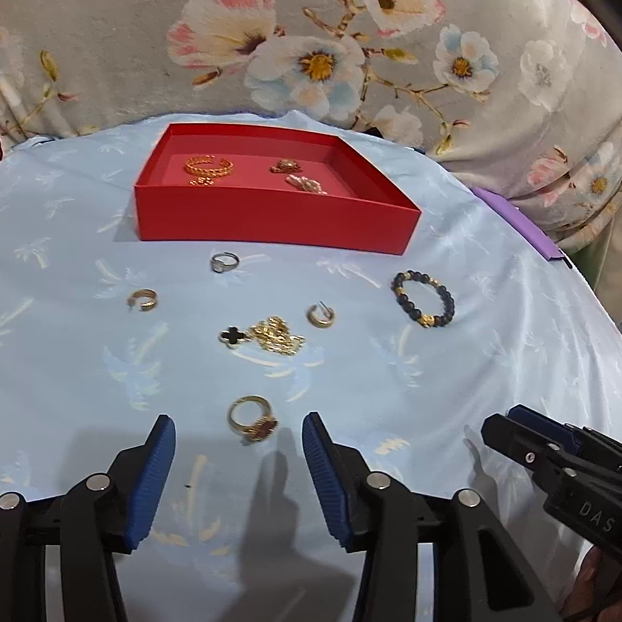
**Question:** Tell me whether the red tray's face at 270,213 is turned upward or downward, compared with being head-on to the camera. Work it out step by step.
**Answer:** Normal (right, down, forward): (0.21, 0.72, -0.66)
Result: Down.

